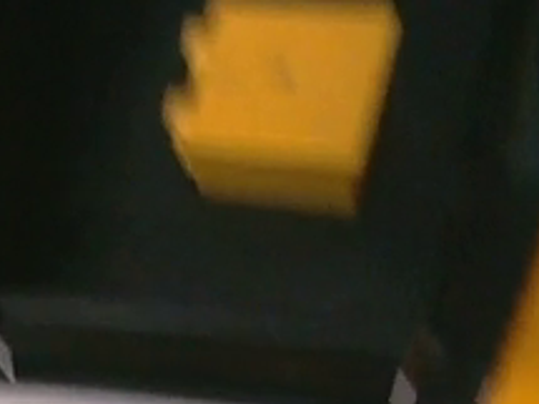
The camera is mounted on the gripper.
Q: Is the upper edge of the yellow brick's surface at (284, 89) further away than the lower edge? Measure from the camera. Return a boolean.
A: True
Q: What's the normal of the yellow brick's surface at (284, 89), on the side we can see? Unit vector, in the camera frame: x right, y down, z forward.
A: (-0.08, -0.31, -0.95)
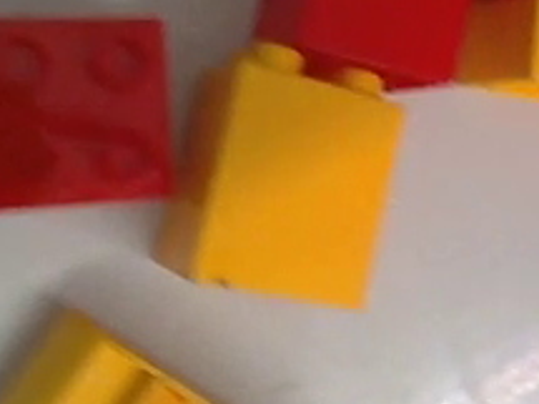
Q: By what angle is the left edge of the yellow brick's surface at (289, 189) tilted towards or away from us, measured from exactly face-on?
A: 17° towards us
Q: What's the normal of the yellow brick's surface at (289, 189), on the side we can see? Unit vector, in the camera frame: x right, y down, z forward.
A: (0.28, 0.05, -0.96)
